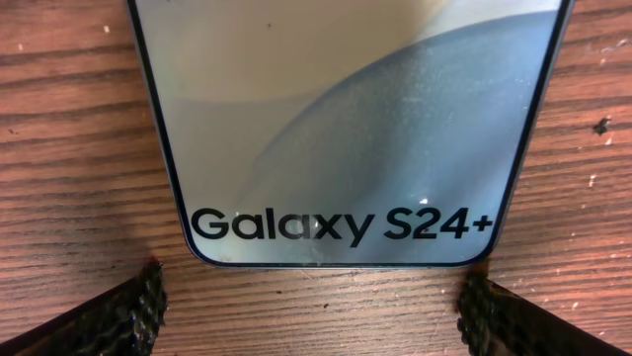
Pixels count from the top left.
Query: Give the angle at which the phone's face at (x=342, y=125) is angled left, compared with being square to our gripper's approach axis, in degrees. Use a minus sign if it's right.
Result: 1
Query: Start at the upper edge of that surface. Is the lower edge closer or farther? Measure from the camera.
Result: farther
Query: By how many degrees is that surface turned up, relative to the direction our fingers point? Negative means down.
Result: -2
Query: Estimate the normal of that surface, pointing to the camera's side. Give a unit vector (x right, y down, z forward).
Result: (-0.02, 0.47, -0.89)
